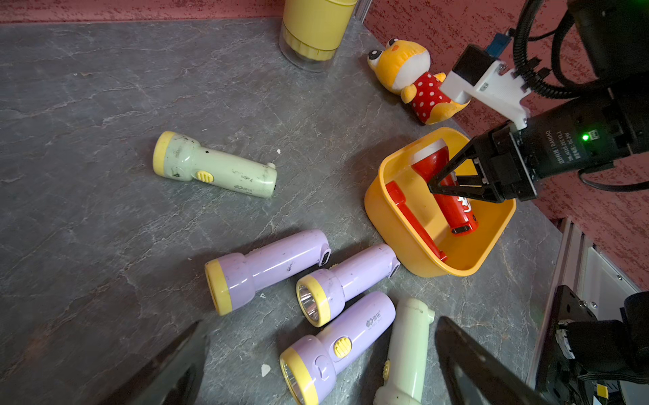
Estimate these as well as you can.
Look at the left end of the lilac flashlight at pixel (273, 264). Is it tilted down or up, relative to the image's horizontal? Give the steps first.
Ends: left (210, 293); right (326, 239)
Result: down

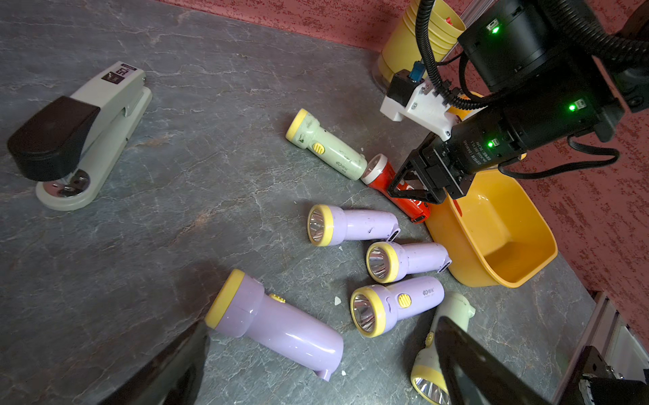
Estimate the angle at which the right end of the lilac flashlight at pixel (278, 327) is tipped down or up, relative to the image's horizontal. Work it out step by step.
Ends: right (340, 359); left (216, 296)
Result: 27 degrees down

